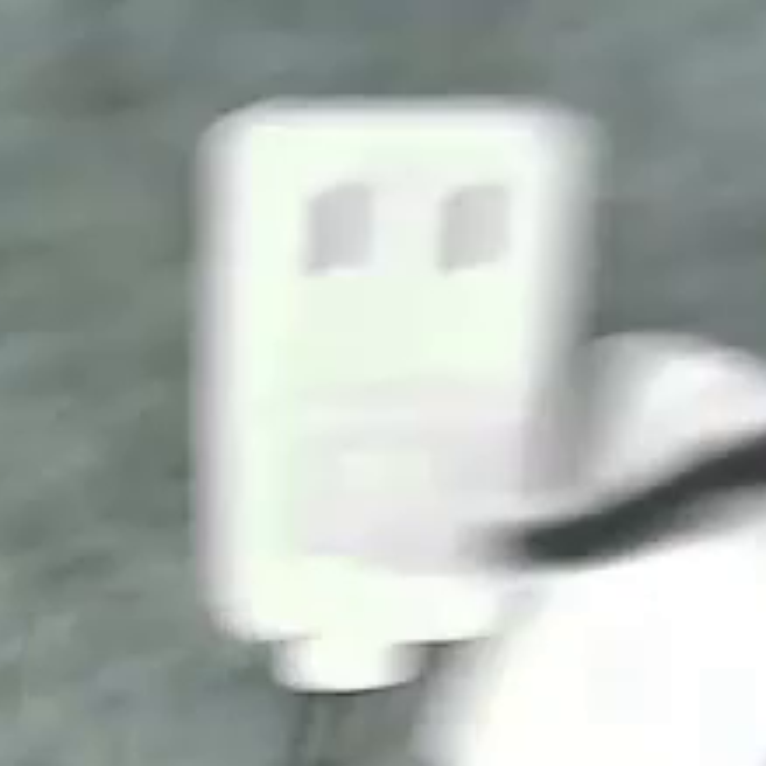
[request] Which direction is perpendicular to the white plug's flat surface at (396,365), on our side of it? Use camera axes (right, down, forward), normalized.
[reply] (0.21, 0.13, -0.97)
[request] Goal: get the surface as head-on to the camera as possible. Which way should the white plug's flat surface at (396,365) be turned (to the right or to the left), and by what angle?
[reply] Turn it 13° left
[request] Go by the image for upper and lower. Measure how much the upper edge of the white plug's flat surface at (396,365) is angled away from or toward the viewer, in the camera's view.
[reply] 7° toward
